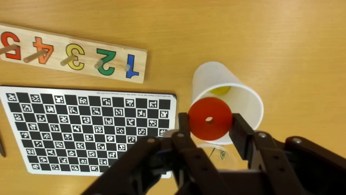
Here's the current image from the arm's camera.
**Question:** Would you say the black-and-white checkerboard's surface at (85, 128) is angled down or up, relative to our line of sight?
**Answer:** down

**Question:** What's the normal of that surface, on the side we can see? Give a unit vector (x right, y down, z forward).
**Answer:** (0.00, 0.44, -0.90)

